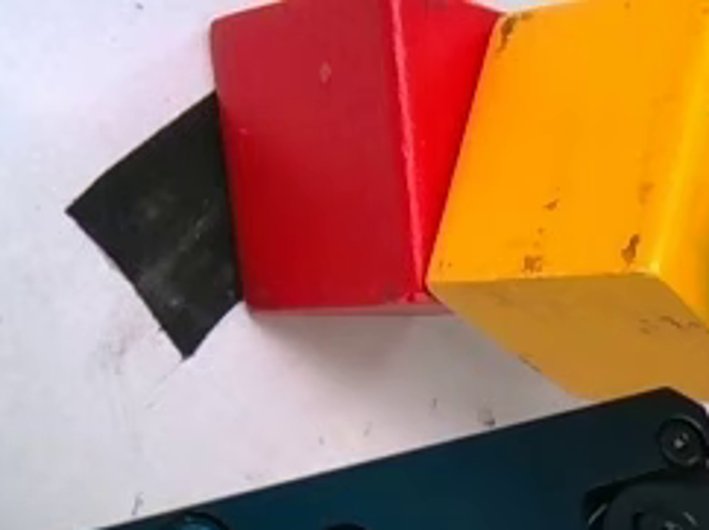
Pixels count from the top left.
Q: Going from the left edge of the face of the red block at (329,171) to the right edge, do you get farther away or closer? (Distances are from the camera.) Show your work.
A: Normal (right, down, forward): (-0.76, 0.01, -0.65)
Result: closer
